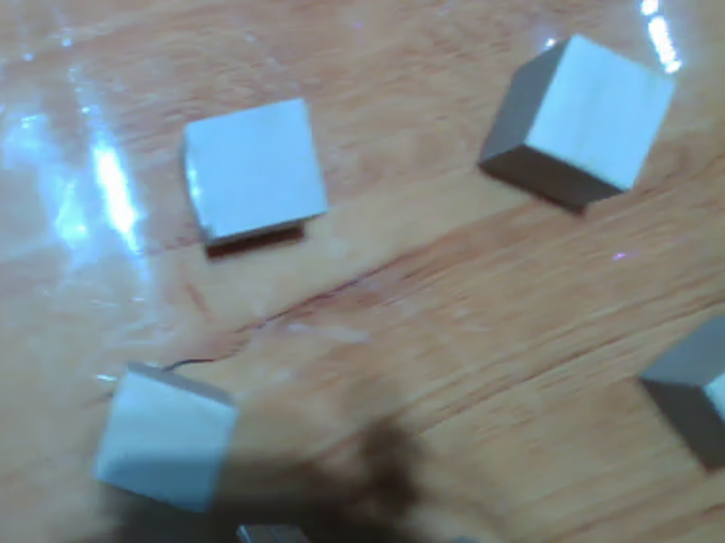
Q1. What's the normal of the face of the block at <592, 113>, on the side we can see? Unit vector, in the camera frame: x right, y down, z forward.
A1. [0.30, -0.06, -0.95]

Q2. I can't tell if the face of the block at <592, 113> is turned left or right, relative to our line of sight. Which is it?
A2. Right

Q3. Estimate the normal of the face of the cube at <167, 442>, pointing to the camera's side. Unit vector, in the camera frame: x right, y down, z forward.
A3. [0.25, -0.04, -0.97]

